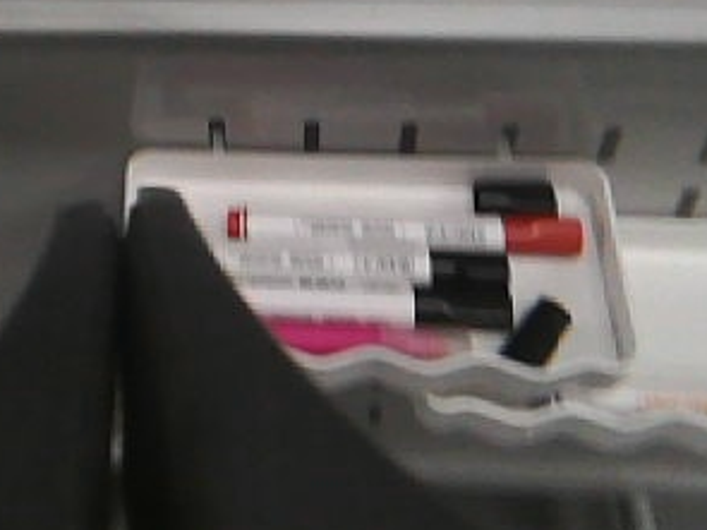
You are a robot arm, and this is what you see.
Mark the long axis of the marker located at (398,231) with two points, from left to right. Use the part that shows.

(226,225) and (584,239)

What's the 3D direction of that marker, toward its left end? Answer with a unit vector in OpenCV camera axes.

[-1.00, -0.01, -0.08]

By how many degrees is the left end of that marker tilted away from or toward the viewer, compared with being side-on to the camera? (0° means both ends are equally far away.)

toward the viewer by 7°

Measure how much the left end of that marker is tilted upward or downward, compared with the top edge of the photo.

upward by 2°

